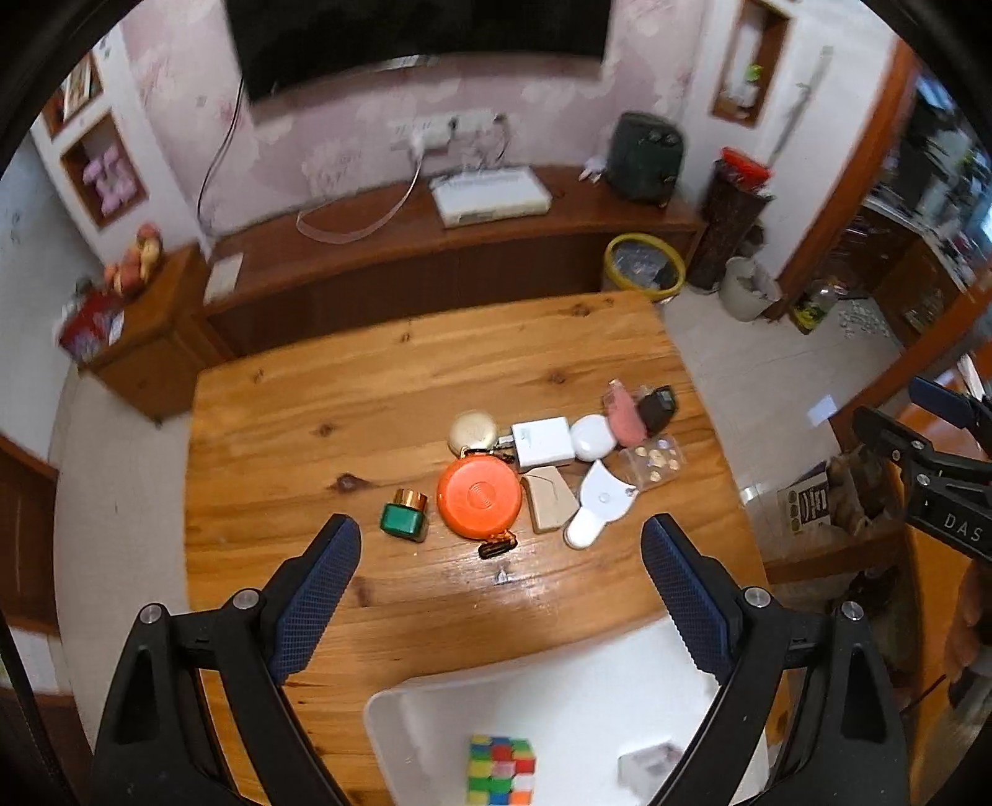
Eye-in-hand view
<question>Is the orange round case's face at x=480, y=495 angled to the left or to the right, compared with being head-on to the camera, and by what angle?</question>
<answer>to the right by 5°</answer>
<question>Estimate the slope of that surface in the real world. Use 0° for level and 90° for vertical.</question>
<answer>12°</answer>
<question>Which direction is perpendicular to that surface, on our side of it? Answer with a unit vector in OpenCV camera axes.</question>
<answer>[0.13, -0.29, -0.95]</answer>
